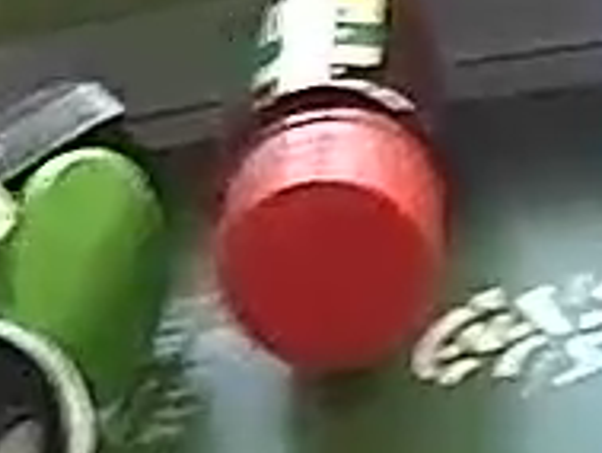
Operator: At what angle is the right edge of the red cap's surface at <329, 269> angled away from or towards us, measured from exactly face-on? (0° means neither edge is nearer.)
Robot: Towards by 4 deg
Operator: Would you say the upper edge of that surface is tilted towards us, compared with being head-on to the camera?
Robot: Yes
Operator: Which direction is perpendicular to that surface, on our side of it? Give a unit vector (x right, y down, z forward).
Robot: (-0.07, 0.44, -0.90)
